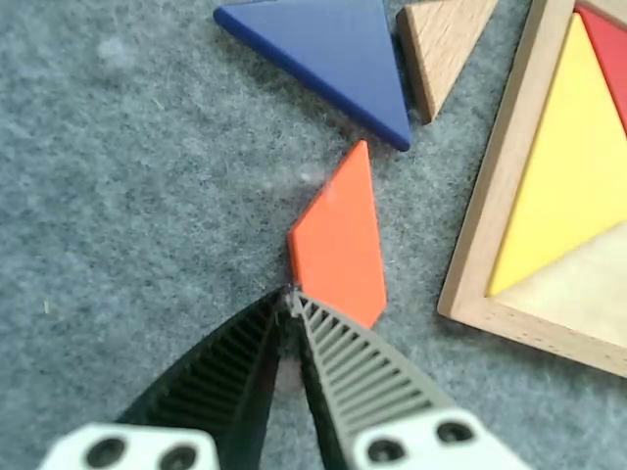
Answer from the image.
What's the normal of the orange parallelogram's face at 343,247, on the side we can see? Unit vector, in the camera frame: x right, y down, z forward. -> x=0.26, y=0.03, z=-0.97
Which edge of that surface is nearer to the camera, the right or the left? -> the left edge
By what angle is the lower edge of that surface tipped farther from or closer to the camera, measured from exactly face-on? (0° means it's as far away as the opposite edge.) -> farther from the camera by 4°
